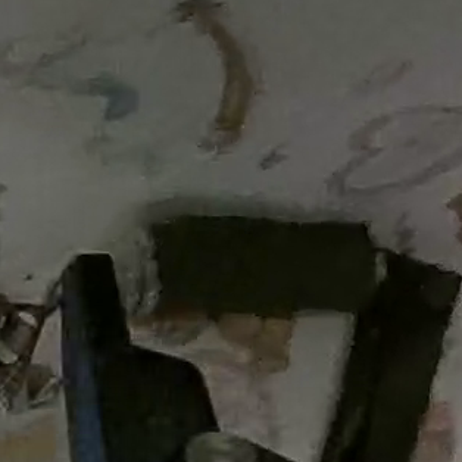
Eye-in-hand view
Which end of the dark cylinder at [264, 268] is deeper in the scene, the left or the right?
right
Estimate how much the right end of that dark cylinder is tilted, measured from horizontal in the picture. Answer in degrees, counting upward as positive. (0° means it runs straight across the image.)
-1
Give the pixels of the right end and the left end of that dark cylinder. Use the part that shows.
[382, 268] and [145, 265]
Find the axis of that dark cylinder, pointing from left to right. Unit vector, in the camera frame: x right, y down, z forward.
(0.91, 0.04, 0.41)
